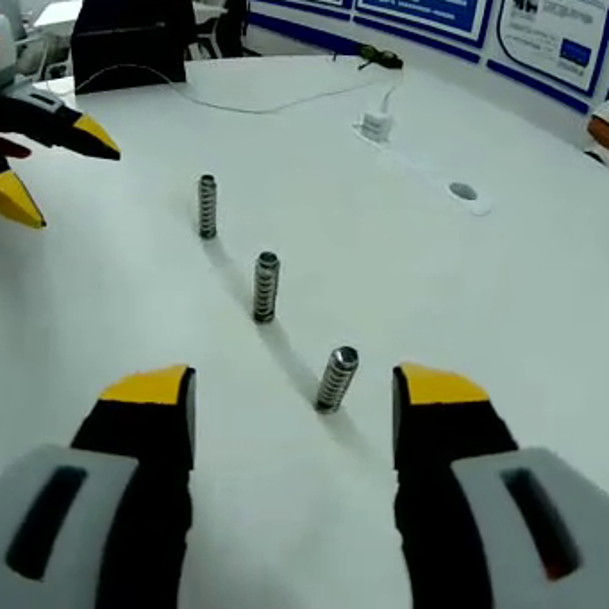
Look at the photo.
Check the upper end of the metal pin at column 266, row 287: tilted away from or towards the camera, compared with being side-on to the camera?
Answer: Towards the camera
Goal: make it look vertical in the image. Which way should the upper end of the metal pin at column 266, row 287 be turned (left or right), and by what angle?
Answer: Turn it 6 deg left
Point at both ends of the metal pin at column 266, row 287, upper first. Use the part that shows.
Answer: column 269, row 252 and column 262, row 322
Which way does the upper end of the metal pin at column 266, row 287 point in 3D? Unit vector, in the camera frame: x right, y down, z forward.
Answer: x=0.13, y=-0.65, z=-0.75
